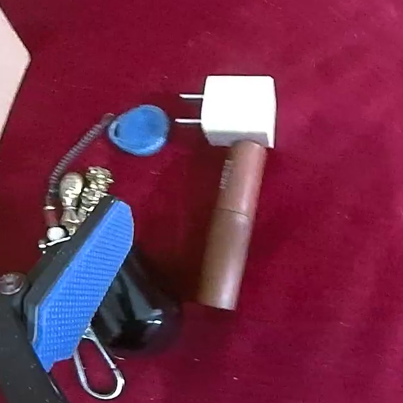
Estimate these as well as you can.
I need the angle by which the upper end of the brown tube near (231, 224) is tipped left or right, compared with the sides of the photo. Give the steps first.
Ends: upper (250, 141); lower (214, 307)
Result: Right by 12°
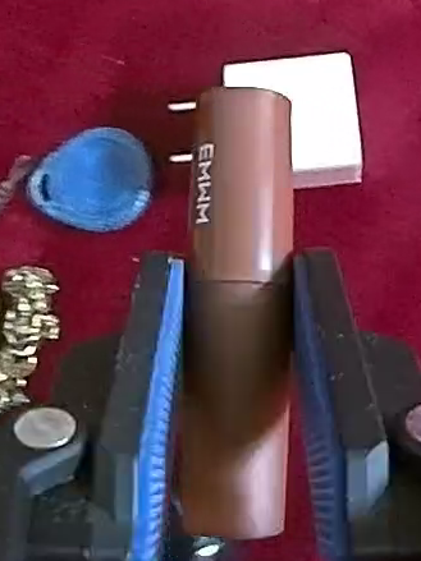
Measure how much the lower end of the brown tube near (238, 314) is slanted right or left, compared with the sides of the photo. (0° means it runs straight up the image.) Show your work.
Ends: lower (226, 538); upper (250, 88)
Result: Left by 3°
